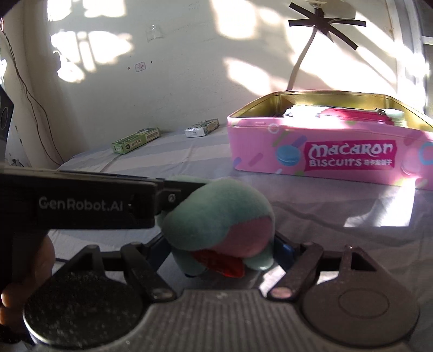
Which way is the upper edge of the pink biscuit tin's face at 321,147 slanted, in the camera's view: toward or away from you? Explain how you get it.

Normal (right, down, forward): x=-0.47, y=0.50, z=-0.73
Result: toward

